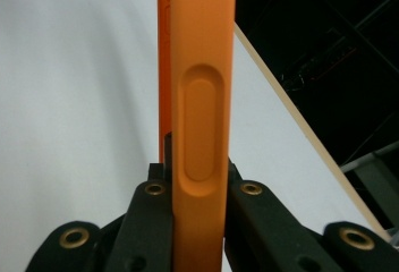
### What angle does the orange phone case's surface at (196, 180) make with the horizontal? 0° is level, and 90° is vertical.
59°.

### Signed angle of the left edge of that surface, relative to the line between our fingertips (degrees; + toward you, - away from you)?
-2

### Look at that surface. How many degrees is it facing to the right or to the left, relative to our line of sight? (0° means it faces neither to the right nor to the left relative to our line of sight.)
5° to the right.

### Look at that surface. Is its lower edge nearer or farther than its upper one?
Farther.

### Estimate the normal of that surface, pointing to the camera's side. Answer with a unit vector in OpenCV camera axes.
(0.09, 0.22, -0.97)

